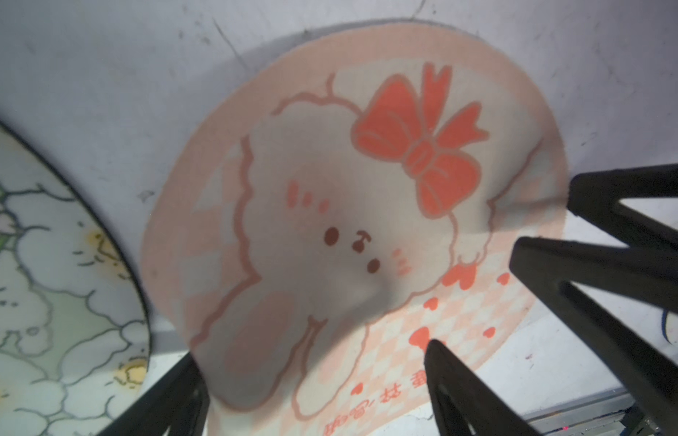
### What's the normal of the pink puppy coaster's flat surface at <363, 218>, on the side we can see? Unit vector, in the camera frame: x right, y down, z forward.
[0.33, 0.34, -0.88]

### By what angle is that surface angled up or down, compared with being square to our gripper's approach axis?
Up by 7°

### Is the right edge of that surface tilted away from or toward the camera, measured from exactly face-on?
Away from the camera

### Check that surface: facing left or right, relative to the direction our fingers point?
Right

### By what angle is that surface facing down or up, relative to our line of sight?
Down by 22°

